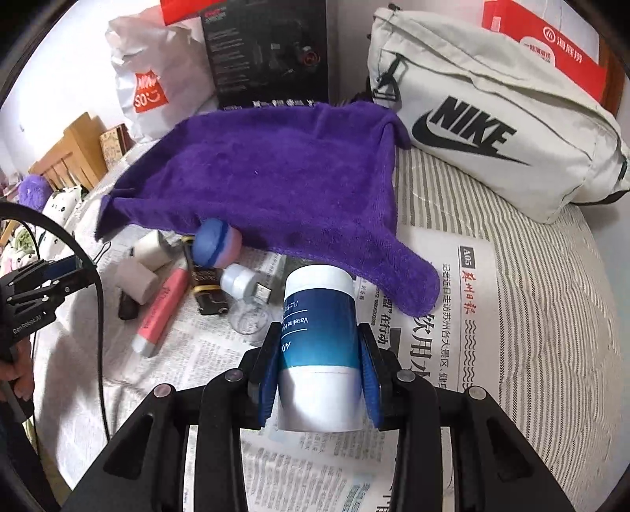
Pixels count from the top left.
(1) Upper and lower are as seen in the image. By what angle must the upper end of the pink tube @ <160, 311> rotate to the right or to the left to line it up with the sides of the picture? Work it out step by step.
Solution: Ends: upper <185, 270>; lower <139, 354>
Result: Turn it left by 29°
